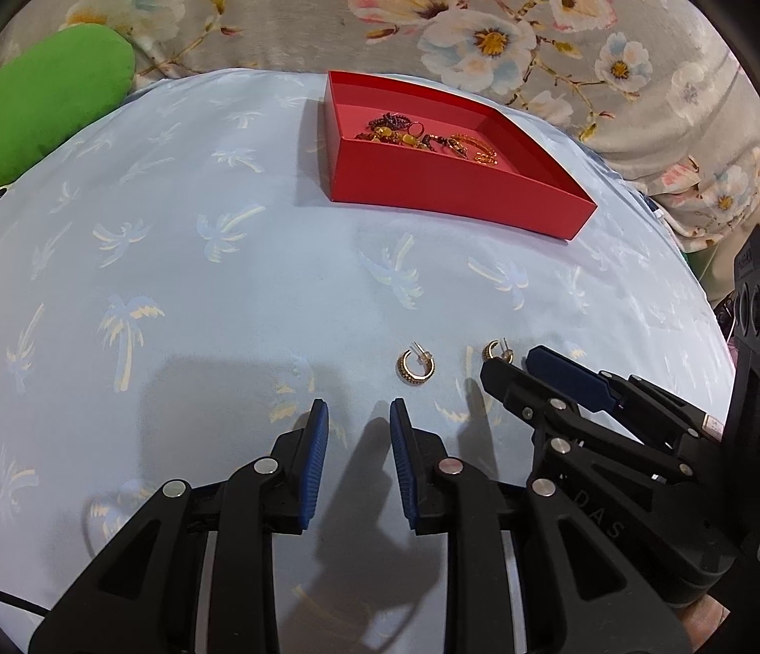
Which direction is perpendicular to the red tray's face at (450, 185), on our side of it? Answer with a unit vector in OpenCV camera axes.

x=0.14, y=0.87, z=-0.48

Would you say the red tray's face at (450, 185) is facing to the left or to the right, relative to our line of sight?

Right.

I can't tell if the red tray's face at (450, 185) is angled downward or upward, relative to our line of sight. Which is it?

Down.

